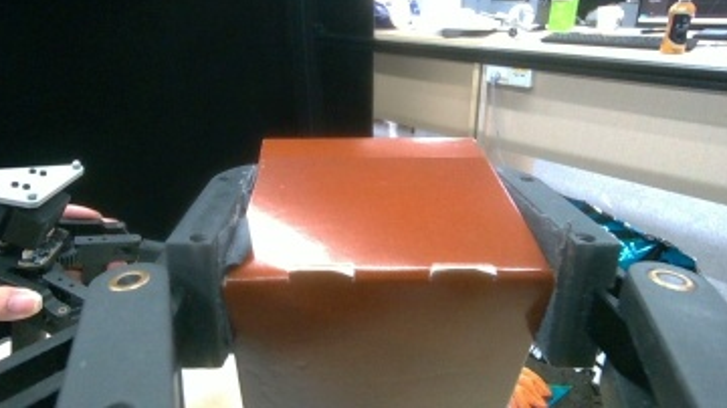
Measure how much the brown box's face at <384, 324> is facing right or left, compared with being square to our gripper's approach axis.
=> 1° right.
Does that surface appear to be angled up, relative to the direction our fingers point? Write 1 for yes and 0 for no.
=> 0
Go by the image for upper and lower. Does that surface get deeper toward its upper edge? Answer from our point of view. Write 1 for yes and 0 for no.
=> 0
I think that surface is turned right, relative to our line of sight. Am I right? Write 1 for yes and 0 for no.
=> 1
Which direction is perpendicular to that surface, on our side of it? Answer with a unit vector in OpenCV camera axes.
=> [0.09, 0.55, -0.83]
